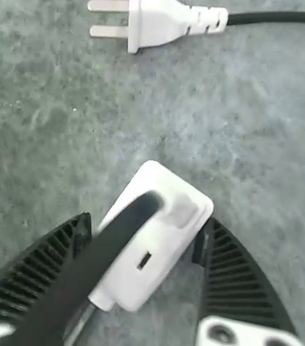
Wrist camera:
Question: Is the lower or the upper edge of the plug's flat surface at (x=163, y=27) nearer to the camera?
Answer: The upper edge.

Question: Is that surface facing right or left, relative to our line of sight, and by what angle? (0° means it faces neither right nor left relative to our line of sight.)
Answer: 10° right.

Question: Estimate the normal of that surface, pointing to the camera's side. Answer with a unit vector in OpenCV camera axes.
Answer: [0.13, 0.57, -0.81]

